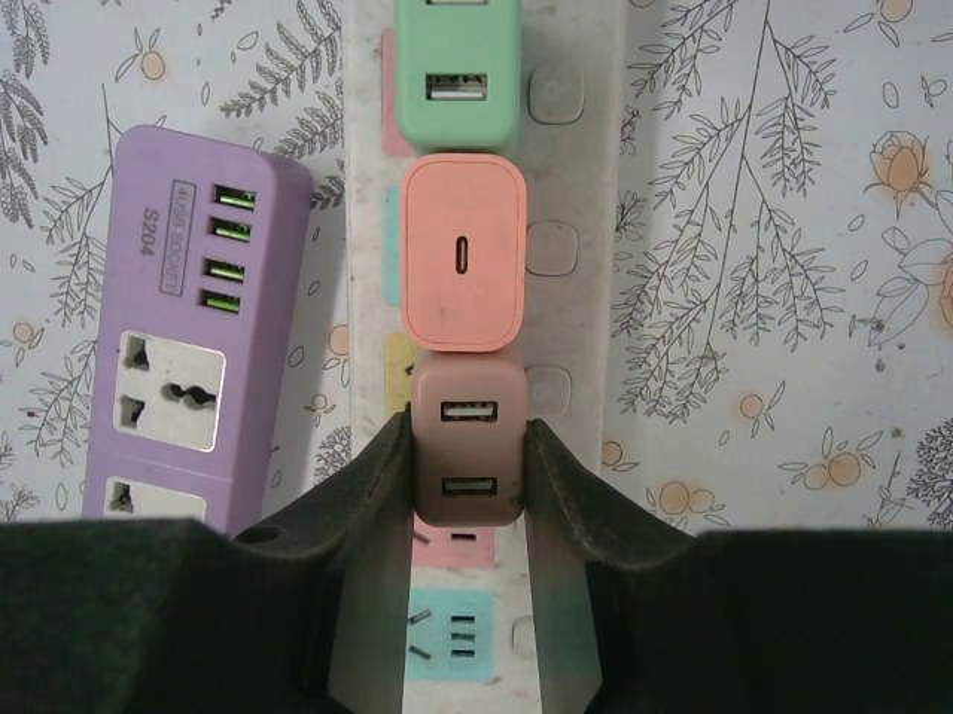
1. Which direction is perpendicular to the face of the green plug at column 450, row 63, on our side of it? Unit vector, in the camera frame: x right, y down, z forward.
x=-0.05, y=0.25, z=-0.97
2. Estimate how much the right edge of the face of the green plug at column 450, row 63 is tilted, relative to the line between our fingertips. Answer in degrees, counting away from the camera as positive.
-2
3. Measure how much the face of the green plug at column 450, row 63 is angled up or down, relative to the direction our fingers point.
35 degrees up
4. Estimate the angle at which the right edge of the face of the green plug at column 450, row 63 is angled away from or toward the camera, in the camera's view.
5 degrees toward the camera
